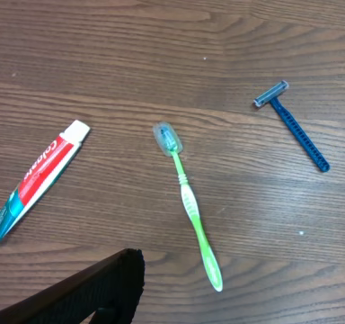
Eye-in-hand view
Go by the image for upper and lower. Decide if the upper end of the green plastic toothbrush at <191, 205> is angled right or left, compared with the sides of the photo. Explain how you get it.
Ends: upper <164, 121>; lower <219, 291>
Result: left
